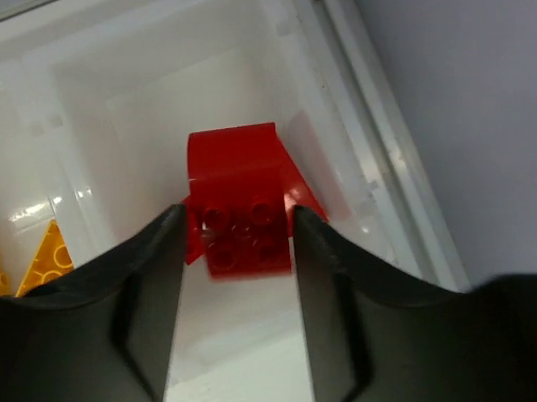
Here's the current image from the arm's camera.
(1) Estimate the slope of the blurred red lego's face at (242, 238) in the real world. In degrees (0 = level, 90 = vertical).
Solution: 14°
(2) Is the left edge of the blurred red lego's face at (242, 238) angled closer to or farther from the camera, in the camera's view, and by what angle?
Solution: 0°
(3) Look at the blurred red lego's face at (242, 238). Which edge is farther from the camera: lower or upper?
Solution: the lower edge
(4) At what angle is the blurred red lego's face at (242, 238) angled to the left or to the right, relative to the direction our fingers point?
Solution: 0°
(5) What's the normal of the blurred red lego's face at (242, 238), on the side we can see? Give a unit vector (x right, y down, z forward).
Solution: (0.05, 0.24, -0.97)
